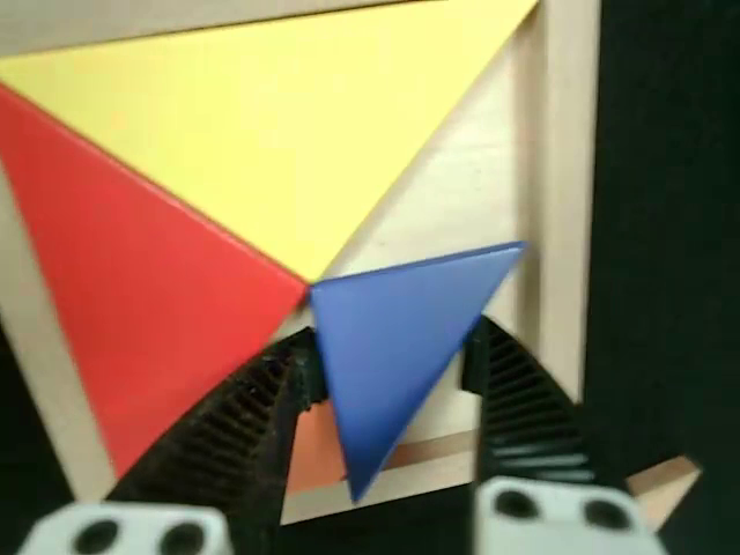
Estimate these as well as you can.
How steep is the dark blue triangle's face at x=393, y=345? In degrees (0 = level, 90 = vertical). 2°
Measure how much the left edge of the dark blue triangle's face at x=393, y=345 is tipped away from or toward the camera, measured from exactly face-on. 14° toward the camera
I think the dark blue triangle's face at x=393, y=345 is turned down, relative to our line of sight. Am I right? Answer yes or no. Yes
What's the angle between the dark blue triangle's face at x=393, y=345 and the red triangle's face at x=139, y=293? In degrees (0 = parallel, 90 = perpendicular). 3°
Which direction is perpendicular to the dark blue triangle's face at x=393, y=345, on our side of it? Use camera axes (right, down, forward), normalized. x=0.17, y=0.34, z=-0.92
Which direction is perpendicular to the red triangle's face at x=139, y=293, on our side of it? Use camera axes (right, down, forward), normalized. x=0.16, y=0.38, z=-0.91
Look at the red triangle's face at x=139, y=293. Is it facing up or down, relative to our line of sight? Down
